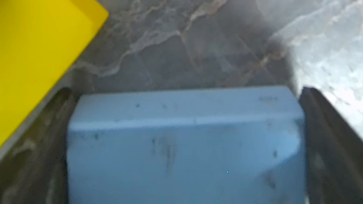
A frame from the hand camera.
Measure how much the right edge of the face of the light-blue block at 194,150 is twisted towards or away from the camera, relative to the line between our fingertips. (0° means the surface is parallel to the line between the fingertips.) 1° away
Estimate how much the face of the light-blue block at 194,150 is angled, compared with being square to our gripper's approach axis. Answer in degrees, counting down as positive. -29
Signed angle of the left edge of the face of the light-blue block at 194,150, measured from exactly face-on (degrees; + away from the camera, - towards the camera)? -3
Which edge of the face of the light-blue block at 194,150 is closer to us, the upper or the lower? Upper
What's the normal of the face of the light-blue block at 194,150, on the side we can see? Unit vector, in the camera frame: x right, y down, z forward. [0.01, 0.45, -0.89]
